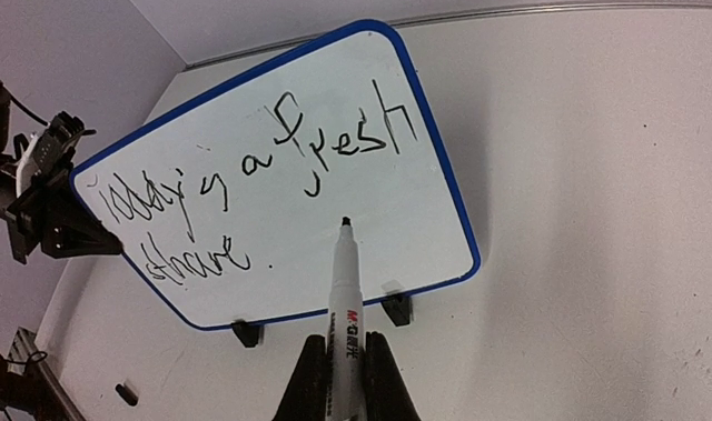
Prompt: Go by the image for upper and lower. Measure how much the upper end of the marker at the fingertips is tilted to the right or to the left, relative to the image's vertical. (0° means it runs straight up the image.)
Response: 0°

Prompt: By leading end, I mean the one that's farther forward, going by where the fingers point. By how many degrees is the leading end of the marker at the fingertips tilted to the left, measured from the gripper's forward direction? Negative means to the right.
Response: 0

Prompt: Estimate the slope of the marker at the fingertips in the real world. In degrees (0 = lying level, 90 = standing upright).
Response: 21°

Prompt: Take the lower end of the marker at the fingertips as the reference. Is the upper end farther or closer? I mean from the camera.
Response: farther

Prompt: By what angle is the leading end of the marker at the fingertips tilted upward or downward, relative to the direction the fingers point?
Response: up by 1°

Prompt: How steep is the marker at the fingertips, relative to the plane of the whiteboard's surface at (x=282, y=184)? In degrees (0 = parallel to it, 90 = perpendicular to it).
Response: 83°

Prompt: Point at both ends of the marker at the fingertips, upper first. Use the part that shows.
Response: (x=345, y=218) and (x=345, y=420)

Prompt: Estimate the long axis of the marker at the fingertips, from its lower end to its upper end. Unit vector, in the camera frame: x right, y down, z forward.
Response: [-0.02, -0.57, 0.82]

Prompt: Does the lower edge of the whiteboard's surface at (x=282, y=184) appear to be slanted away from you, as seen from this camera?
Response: yes

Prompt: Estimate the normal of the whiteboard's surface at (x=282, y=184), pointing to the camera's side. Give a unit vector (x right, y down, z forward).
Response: [-0.07, 0.64, -0.77]

